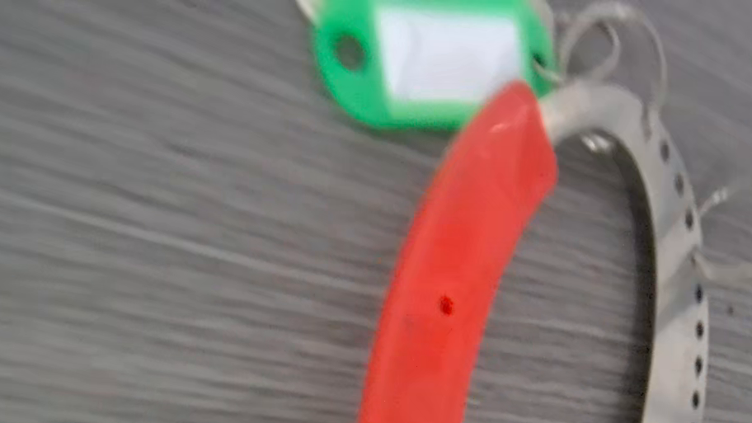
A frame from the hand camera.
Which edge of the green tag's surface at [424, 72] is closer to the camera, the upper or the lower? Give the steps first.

Normal (right, down, forward): (0.28, -0.31, -0.91)
Result: lower

